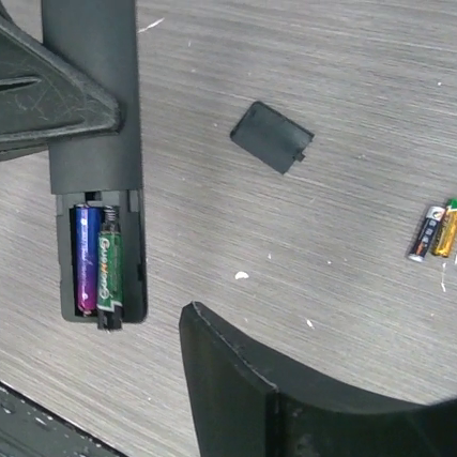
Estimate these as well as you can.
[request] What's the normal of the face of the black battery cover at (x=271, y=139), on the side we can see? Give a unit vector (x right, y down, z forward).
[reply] x=-0.10, y=-0.06, z=-0.99
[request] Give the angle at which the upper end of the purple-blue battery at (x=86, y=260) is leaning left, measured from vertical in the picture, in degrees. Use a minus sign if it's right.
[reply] -1
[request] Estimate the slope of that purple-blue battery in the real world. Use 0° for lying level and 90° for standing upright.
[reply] 3 deg
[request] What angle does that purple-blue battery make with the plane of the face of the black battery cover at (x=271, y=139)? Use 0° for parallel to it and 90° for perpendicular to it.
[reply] 2 deg
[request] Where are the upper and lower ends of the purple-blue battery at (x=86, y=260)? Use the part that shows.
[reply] (x=87, y=205) and (x=85, y=315)
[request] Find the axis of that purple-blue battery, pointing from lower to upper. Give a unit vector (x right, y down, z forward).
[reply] x=0.01, y=-1.00, z=0.03
